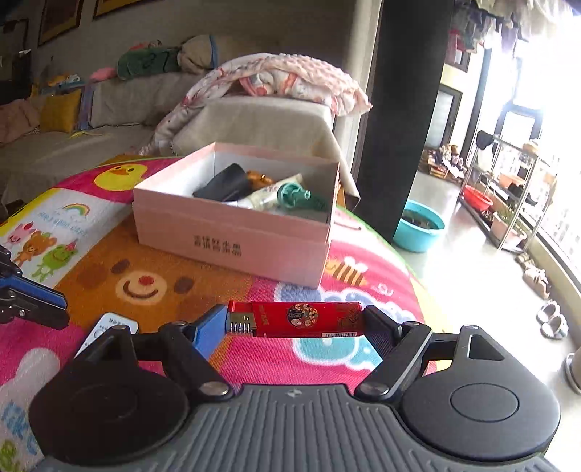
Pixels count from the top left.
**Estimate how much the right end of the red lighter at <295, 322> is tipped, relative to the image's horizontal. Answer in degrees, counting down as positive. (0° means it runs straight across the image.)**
1

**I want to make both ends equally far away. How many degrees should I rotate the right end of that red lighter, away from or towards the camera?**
Turn it away from the camera by 1 degree

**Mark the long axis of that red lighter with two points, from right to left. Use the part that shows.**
<363, 321> and <226, 319>

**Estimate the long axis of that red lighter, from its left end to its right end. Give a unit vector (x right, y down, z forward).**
(1.00, 0.02, -0.04)

